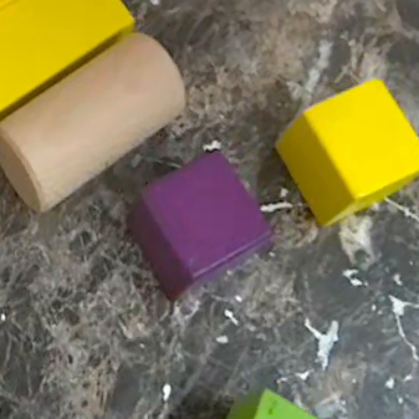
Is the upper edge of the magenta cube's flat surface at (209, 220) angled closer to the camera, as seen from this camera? no
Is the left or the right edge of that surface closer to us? left
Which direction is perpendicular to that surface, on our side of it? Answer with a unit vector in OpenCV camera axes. (0.22, -0.27, -0.94)
